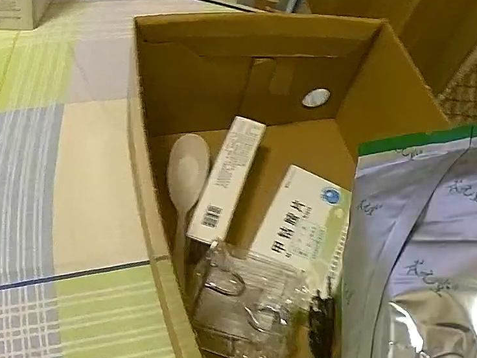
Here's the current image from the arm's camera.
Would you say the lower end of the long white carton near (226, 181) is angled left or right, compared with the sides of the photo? Left.
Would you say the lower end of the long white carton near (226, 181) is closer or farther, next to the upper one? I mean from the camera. Closer.
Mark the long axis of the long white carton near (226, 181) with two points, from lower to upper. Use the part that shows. (205, 244) and (249, 118)
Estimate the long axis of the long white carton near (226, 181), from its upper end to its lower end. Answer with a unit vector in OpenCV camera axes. [-0.25, 0.75, -0.62]
